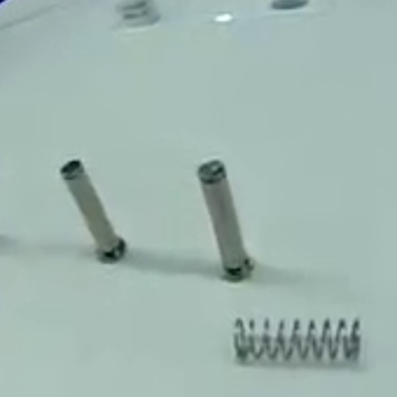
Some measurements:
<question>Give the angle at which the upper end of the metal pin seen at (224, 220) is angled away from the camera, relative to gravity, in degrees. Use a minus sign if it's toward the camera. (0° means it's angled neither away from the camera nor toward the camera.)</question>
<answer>0</answer>
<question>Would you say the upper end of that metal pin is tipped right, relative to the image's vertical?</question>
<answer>no</answer>
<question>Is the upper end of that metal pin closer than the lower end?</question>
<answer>yes</answer>
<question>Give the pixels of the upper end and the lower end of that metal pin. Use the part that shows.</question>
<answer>(207, 162) and (239, 279)</answer>
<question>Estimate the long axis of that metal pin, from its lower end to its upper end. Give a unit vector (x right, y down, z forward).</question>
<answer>[-0.25, -0.75, -0.61]</answer>
